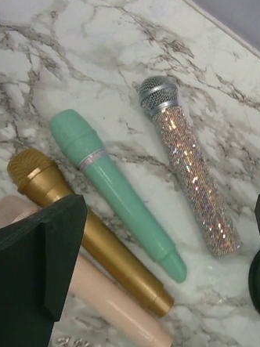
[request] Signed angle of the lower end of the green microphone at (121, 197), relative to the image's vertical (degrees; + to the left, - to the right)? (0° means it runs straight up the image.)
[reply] -38
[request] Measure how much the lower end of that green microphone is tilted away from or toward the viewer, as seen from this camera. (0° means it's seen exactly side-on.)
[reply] 3° toward the viewer
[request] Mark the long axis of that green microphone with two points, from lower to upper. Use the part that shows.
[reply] (185, 279) and (57, 114)
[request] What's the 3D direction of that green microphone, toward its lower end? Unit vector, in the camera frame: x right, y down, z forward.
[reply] (0.61, 0.79, -0.09)
